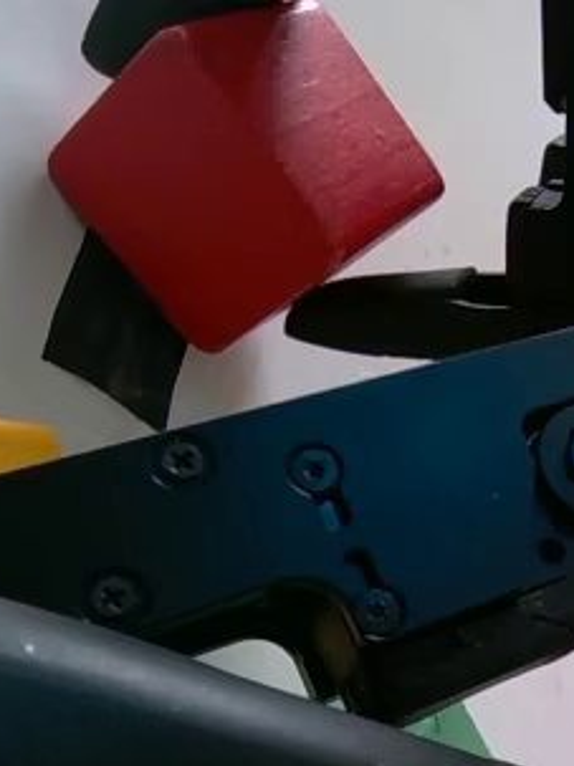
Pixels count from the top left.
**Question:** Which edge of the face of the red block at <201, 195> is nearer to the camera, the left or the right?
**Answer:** Right

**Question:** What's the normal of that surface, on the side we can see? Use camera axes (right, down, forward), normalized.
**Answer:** x=-0.42, y=0.51, z=-0.75

